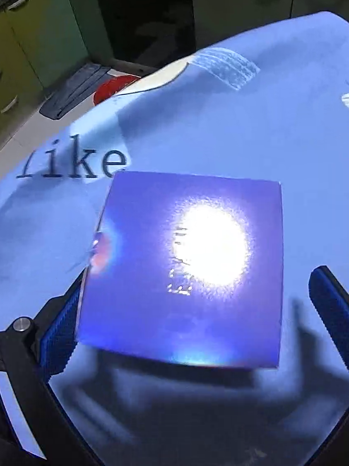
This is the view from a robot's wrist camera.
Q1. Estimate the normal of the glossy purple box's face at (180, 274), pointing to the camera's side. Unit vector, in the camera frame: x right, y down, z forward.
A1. [-0.11, -0.33, -0.94]

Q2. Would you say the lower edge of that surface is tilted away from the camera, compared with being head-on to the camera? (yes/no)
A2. No.

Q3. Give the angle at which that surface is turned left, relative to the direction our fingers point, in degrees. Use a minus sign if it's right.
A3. 2

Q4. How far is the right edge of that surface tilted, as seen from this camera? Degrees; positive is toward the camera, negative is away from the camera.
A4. 5

